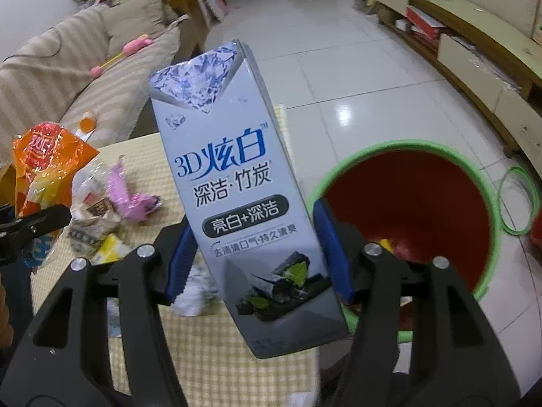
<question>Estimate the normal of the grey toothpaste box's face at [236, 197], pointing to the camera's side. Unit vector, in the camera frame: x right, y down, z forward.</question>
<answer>[-0.01, 0.13, -0.99]</answer>
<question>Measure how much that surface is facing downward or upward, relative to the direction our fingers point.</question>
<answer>Up by 22 degrees.</answer>
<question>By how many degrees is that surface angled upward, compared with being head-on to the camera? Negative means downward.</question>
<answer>-6</answer>
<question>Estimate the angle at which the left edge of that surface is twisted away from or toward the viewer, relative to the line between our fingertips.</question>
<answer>Away by 3 degrees.</answer>
